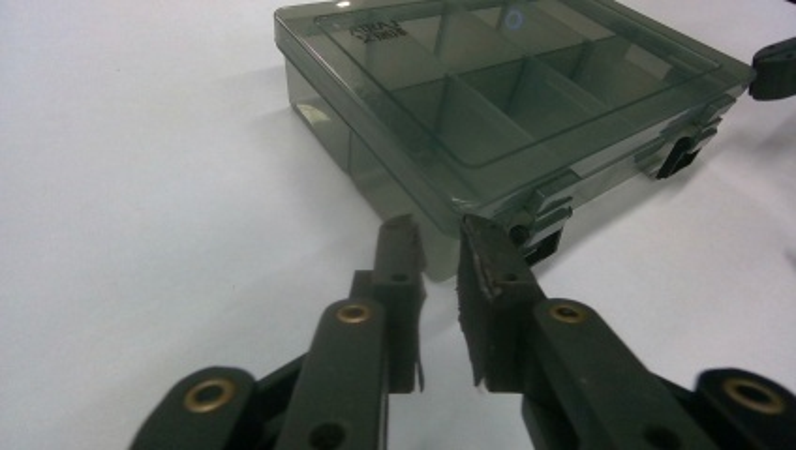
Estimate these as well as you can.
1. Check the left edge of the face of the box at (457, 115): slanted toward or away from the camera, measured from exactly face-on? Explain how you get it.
Normal (right, down, forward): [0.17, -0.65, -0.74]
Result: Toward the camera.
